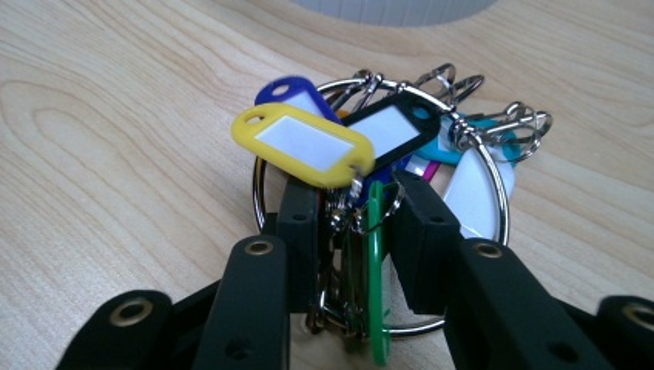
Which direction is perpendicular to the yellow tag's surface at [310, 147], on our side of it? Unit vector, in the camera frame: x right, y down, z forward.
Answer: [-0.03, -0.41, -0.91]
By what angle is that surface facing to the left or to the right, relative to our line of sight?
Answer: Left by 5°
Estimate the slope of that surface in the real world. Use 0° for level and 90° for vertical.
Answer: 6°
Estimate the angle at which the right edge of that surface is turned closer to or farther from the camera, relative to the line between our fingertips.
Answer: Closer by 2°
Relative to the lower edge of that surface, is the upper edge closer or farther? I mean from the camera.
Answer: Farther
